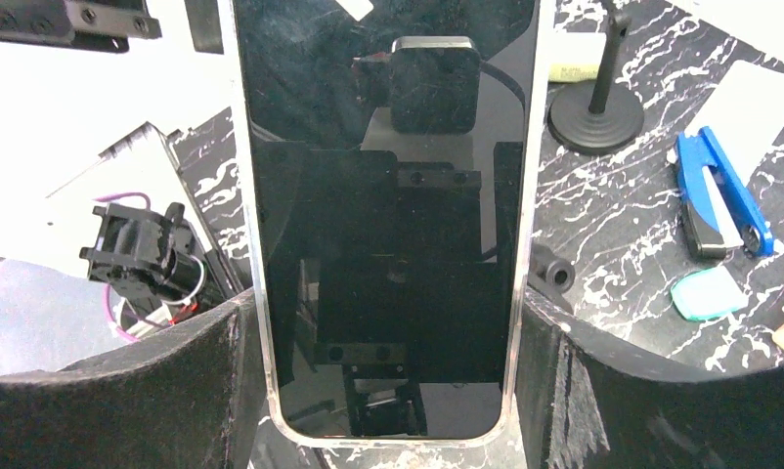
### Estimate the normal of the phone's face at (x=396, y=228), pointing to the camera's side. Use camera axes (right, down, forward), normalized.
[-0.06, 0.32, -0.94]

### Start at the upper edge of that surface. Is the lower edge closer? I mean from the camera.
no

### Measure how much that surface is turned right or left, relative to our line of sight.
left by 3 deg

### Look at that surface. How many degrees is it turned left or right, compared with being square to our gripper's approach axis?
left by 2 deg

